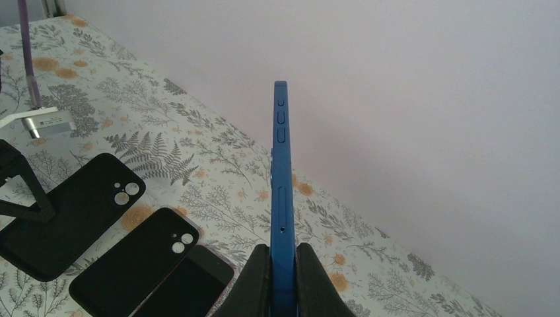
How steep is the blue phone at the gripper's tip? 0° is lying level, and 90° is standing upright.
6°
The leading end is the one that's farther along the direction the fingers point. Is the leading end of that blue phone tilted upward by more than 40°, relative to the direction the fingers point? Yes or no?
no
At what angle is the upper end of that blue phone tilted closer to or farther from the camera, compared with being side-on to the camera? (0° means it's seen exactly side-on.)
49° farther
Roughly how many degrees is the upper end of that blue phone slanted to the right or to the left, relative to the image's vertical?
1° left
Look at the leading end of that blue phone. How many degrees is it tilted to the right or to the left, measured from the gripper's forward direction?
1° left
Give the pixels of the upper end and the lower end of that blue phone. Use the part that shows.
281,81 and 284,316
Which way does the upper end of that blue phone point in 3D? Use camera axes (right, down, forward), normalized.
[0.00, -0.67, 0.74]
